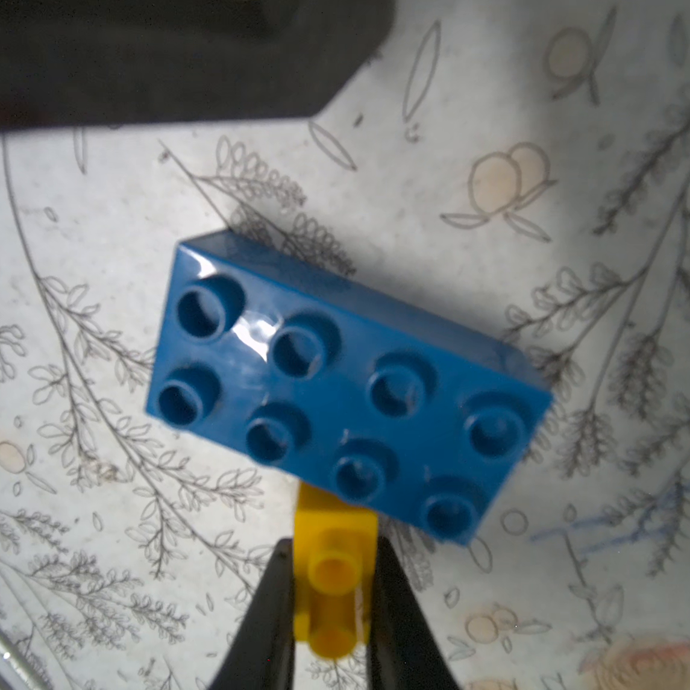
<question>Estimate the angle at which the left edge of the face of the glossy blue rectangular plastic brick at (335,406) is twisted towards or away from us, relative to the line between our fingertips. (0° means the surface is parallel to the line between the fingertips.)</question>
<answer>Away from us by 7 degrees</answer>
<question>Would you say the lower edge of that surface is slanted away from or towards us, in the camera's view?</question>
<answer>Away from us</answer>
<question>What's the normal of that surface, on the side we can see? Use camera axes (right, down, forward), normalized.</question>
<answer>[-0.10, 0.32, -0.94]</answer>
